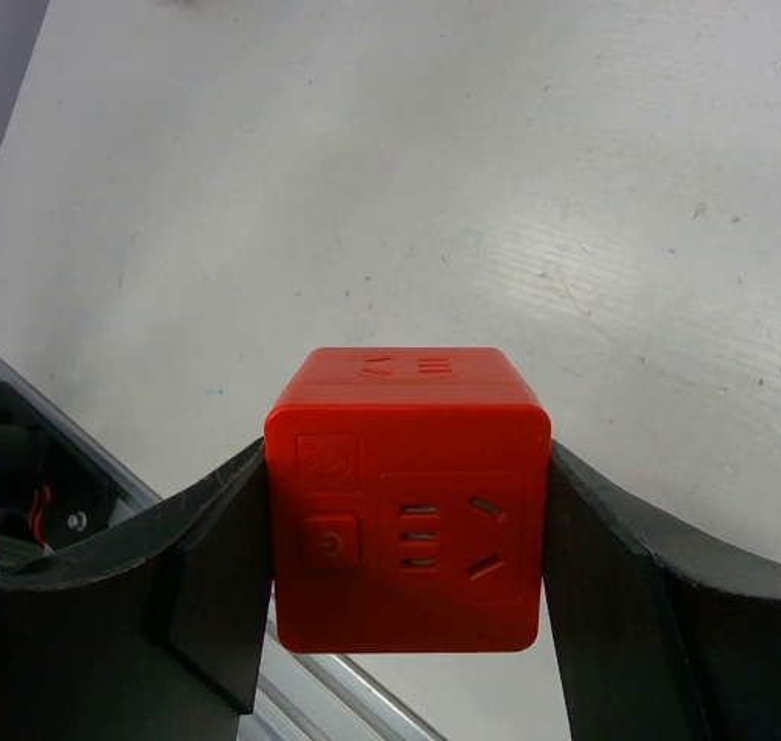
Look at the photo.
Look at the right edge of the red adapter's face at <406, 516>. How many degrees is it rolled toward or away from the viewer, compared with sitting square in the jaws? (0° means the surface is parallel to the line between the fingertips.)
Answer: away by 1 degree
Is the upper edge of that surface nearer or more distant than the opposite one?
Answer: nearer
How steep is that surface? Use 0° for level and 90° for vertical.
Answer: 35 degrees
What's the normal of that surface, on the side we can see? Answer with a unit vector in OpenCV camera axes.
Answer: (-0.02, 0.13, -0.99)
